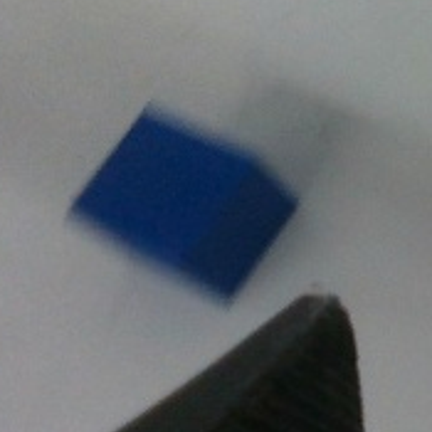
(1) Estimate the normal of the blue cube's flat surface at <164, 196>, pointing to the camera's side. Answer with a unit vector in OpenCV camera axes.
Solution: (-0.37, -0.35, -0.86)
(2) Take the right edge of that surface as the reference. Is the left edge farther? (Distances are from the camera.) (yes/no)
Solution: yes
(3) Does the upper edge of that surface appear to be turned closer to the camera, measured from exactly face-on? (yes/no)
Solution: no
